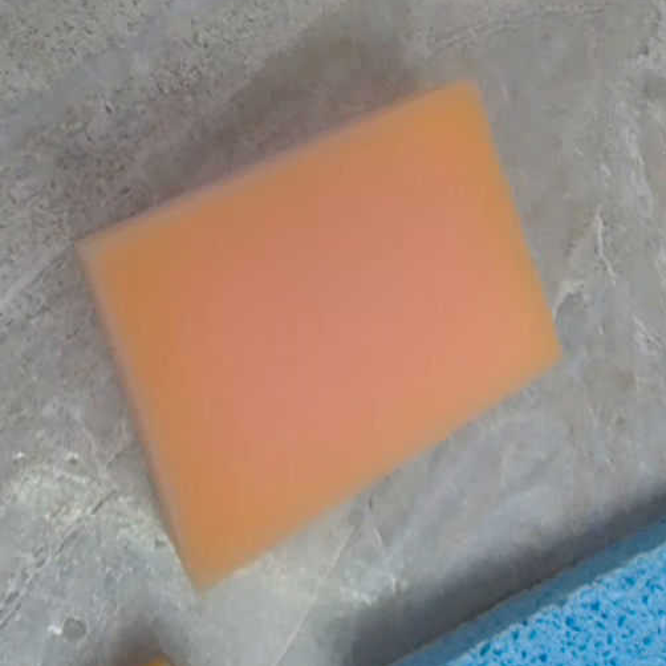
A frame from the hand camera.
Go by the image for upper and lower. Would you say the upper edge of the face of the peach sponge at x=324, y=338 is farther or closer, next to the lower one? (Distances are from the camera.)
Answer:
Closer.
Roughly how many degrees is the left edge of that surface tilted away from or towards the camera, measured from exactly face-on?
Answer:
21 deg towards the camera.
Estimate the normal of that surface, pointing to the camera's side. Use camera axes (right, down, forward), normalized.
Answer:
[0.37, 0.12, -0.92]
